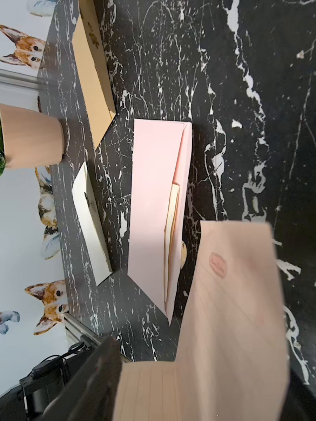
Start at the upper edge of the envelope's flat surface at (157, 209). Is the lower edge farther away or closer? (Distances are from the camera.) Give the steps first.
Normal (right, down, forward): x=-0.84, y=0.11, z=-0.53
Result: farther away
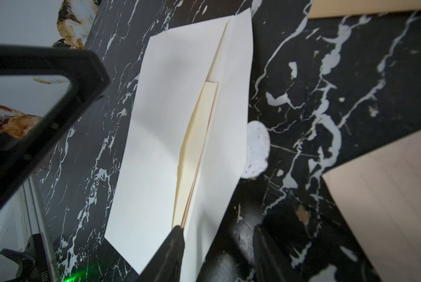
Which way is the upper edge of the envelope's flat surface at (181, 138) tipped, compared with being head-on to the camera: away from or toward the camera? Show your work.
Normal (right, down, forward): x=-0.52, y=-0.17, z=-0.84
Result: away
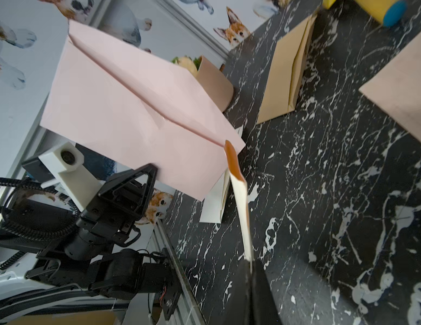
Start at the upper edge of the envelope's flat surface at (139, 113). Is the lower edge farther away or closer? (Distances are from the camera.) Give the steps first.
Normal (right, down, forward): x=-0.07, y=0.48, z=-0.87
Result: farther away
